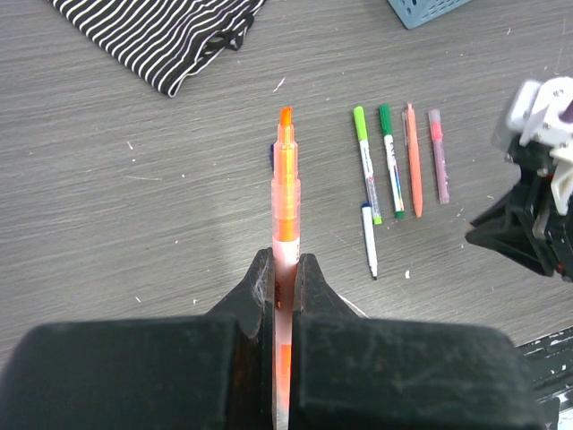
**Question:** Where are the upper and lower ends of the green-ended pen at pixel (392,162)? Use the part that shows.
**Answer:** (382,104) and (400,217)

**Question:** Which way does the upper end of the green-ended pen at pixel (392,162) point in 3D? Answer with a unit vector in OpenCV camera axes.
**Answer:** [-0.10, -0.98, 0.18]

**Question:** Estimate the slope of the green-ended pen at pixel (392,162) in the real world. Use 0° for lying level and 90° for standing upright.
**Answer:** 0°

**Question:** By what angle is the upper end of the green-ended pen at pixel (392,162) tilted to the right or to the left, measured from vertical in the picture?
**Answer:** left by 9°

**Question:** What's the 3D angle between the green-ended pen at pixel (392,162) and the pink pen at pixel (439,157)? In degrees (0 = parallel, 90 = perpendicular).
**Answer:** 4°

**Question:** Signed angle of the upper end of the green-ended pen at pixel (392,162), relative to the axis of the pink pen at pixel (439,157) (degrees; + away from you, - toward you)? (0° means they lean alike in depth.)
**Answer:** -3

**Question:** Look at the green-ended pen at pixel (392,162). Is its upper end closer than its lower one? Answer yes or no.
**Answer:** no

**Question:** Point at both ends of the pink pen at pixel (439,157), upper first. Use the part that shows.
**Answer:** (433,109) and (445,203)

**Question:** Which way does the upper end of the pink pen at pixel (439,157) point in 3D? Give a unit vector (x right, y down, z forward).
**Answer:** [-0.03, -0.98, 0.20]

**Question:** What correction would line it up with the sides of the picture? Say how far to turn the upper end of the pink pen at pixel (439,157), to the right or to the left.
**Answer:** turn it right by 7°

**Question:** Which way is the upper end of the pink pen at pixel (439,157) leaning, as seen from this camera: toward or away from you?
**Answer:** away

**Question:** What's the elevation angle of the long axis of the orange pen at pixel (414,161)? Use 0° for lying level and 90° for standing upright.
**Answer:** 1°

